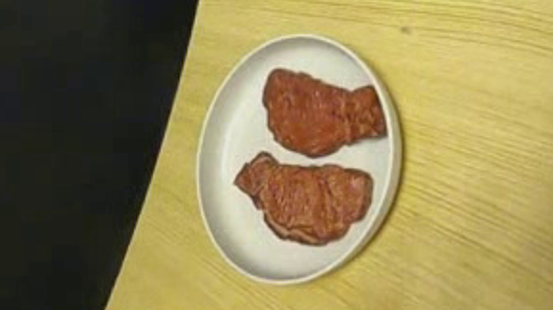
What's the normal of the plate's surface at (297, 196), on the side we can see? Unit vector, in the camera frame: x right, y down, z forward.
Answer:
(-0.67, -0.12, -0.73)
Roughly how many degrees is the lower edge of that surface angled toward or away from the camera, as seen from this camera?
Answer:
toward by 6 degrees
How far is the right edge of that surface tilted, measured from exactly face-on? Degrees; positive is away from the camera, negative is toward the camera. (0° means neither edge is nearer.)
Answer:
-40
